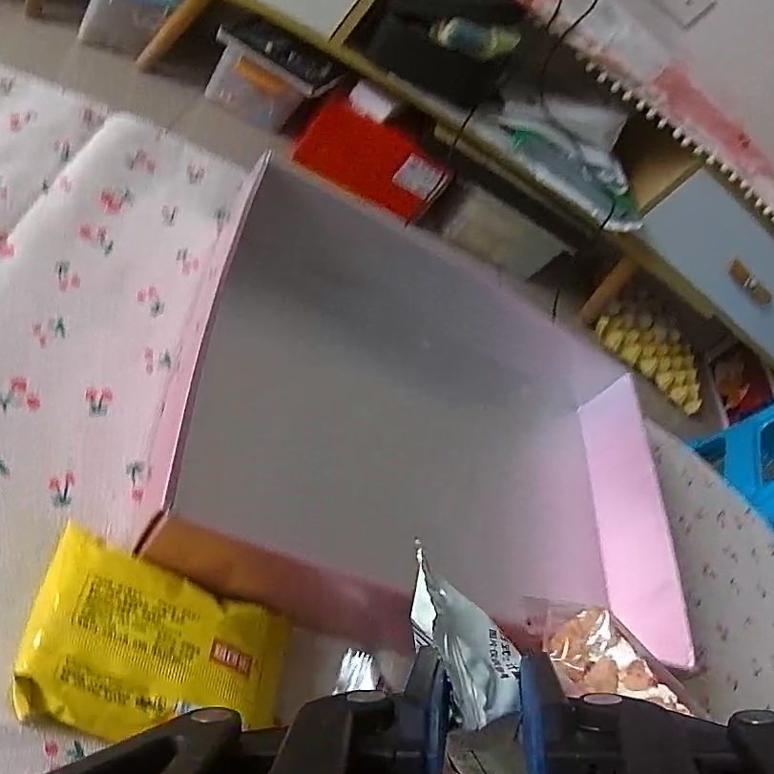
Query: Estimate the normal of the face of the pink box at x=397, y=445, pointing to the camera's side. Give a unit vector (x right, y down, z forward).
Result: (0.56, -0.54, -0.63)
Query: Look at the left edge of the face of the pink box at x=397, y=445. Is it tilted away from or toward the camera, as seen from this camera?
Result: Toward.
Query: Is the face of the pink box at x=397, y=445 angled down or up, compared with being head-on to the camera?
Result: Up.
